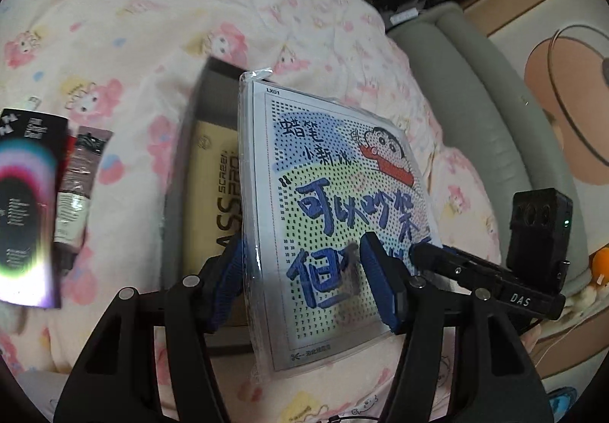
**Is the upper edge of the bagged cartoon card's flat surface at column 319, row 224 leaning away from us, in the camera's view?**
Yes.

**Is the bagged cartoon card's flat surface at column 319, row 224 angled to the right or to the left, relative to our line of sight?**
To the right.

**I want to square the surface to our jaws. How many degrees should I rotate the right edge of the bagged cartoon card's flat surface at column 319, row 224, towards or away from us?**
Turn it 29 deg towards us.

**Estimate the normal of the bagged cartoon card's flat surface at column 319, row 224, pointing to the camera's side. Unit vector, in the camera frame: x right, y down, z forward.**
x=0.51, y=-0.25, z=-0.82

